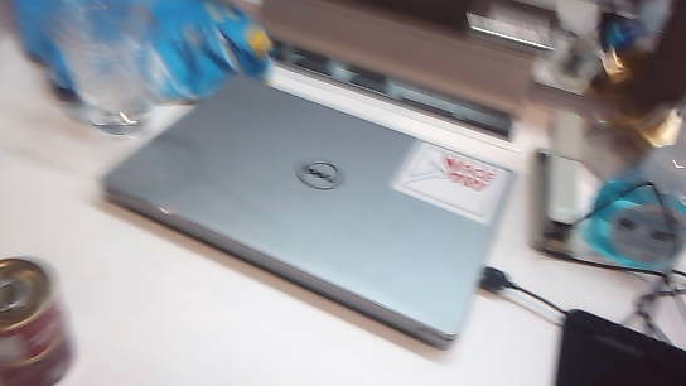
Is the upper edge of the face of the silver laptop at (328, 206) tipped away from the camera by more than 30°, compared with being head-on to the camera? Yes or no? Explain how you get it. Normal (right, down, forward): [0.13, -0.74, -0.66]
Result: Yes.
